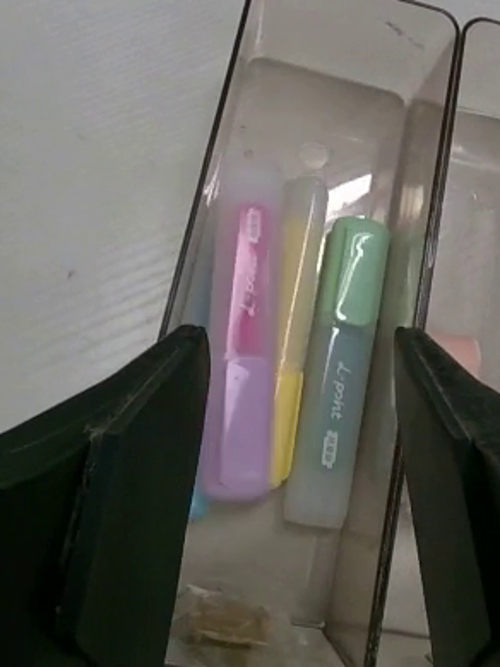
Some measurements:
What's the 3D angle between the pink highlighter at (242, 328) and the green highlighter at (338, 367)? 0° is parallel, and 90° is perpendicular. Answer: 10 degrees
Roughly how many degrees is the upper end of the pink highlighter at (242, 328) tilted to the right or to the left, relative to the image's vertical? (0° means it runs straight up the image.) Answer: 2 degrees to the right
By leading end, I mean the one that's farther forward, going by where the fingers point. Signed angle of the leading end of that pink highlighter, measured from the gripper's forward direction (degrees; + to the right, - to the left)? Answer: 1
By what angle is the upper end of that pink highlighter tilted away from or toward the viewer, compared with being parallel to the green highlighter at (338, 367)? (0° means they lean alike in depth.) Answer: 6 degrees away from the viewer
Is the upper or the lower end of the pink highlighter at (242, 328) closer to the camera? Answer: The lower end
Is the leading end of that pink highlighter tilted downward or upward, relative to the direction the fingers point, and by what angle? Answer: 21 degrees upward
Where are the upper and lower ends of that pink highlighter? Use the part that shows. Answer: (249, 163) and (235, 500)
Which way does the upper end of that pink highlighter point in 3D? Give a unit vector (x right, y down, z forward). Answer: [0.03, -0.98, 0.20]
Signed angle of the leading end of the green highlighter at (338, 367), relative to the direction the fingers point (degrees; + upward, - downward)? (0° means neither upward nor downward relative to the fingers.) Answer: 26
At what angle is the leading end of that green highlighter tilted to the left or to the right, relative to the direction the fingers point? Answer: 10 degrees to the right
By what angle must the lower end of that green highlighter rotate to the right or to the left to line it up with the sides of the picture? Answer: Turn it 9 degrees to the right
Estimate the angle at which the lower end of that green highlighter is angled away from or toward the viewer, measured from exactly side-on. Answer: 5 degrees toward the viewer
